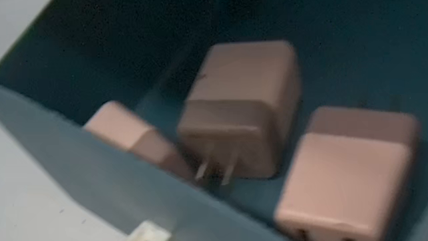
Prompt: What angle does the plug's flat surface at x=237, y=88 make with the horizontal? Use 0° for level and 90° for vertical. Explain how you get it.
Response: Normal (right, down, forward): [-0.28, -0.70, -0.65]
Up: [-0.30, -0.75, -0.59]
Result: 4 deg

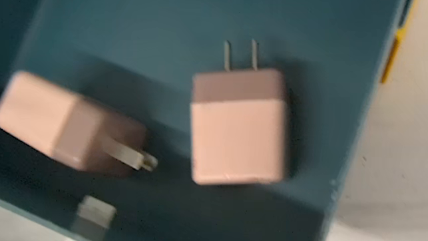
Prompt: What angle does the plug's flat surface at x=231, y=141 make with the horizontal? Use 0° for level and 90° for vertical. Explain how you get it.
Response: Normal (right, down, forward): [-0.28, 0.01, -0.96]
Up: [-0.26, -0.28, -0.92]
Result: 17 deg

